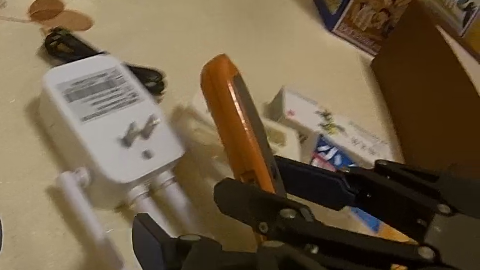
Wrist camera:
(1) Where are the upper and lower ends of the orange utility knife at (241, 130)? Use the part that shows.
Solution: (208, 60) and (270, 201)
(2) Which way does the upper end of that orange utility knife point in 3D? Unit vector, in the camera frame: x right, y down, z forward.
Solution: x=-0.41, y=-0.90, z=0.15
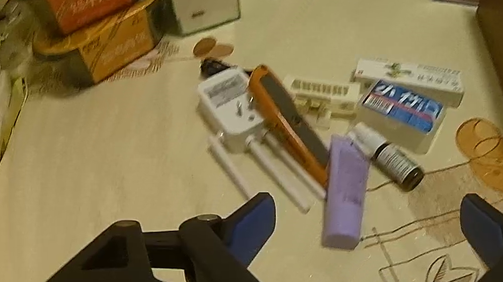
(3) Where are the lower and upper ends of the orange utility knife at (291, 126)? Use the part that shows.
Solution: (331, 183) and (253, 69)
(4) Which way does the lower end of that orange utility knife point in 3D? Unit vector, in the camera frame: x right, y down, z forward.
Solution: x=0.52, y=0.81, z=-0.27
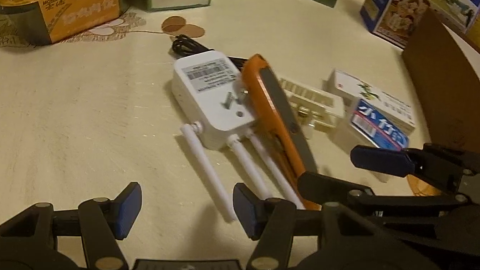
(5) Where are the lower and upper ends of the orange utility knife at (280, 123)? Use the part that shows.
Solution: (307, 191) and (248, 57)
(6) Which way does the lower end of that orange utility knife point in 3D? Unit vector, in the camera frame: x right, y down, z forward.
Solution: x=0.40, y=0.91, z=-0.02
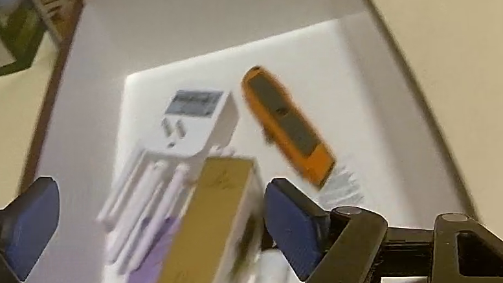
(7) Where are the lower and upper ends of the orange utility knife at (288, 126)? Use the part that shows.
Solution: (327, 183) and (247, 70)
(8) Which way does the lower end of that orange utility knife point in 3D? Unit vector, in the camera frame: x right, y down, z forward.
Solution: x=0.41, y=0.66, z=-0.63
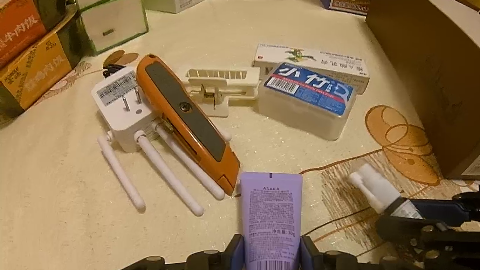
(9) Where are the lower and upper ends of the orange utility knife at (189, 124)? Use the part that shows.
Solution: (240, 187) and (139, 60)
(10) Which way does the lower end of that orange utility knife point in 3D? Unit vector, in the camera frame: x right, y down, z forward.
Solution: x=0.63, y=0.76, z=-0.15
